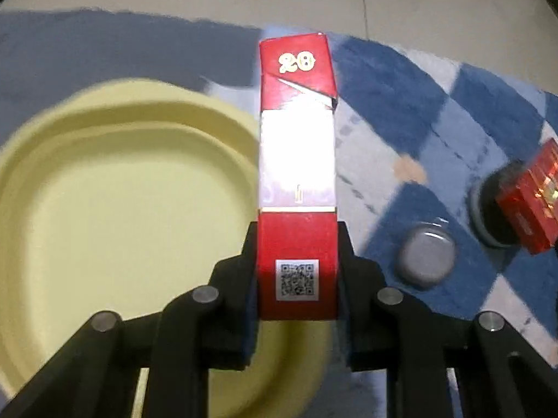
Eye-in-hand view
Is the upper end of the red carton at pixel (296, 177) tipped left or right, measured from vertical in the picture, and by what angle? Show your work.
Ends: upper (295, 33); lower (298, 321)
Result: Left by 1°
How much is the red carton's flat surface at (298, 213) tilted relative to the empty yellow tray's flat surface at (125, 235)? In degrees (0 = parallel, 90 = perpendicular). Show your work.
Normal (right, down, forward): (-0.05, -0.05, -1.00)
Other normal: (0.09, -0.25, -0.96)
Result: 14°
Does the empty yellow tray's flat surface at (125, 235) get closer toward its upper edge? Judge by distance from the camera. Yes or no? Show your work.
Normal (right, down, forward): (0.09, -0.25, -0.96)
Result: No
